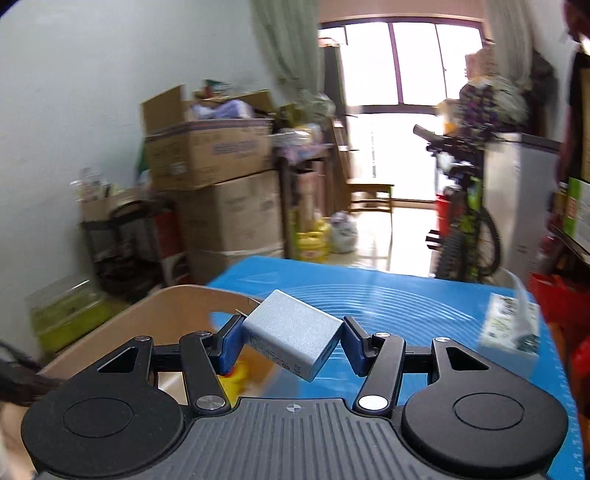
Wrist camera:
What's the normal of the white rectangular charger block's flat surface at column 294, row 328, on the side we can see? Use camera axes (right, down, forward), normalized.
x=0.00, y=-0.82, z=-0.58
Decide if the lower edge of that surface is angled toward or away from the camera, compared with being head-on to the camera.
toward
